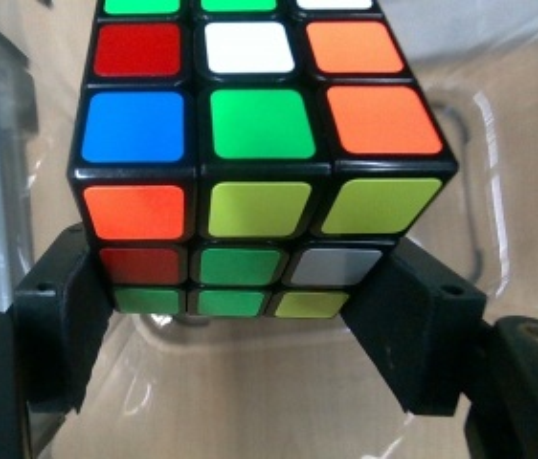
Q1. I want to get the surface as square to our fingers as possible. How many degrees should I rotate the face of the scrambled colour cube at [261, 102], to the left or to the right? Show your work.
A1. Normal (right, down, forward): x=0.16, y=-0.46, z=-0.88
Fingers: x=-0.19, y=-0.31, z=0.93
Result: Turn it right by 2 degrees.

